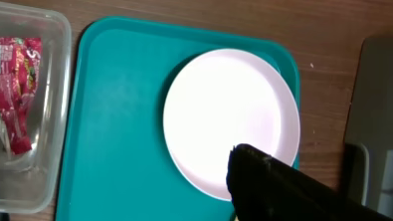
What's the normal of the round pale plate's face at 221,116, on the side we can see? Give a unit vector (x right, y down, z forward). [0.46, 0.03, -0.89]
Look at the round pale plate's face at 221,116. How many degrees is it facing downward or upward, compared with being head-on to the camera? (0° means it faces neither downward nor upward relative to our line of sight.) Downward by 3°.
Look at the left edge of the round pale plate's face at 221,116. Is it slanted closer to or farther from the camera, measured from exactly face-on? Closer to the camera.
